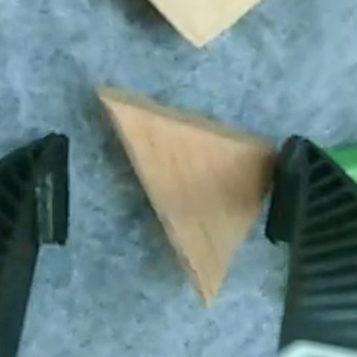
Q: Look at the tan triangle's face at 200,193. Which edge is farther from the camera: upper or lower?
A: Lower.
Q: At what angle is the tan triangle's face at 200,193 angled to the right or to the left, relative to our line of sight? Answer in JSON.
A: {"direction": "right", "degrees": 15}
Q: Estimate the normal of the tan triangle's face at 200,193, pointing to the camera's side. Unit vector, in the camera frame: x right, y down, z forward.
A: x=0.21, y=0.42, z=-0.88
